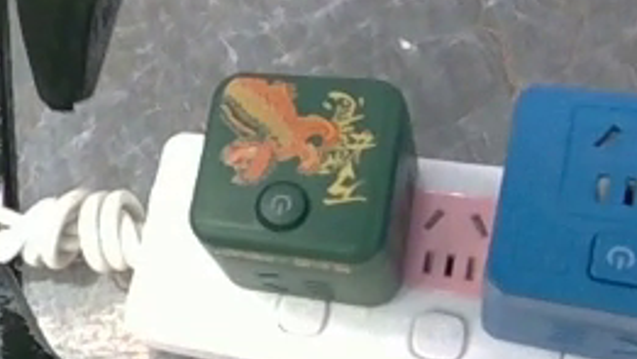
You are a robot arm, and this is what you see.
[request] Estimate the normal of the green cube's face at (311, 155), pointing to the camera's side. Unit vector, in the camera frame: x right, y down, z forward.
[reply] x=-0.13, y=-0.34, z=-0.93
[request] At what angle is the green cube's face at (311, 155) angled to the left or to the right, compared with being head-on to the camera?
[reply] 9 deg left.
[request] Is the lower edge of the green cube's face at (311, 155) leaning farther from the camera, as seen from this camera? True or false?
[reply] False.
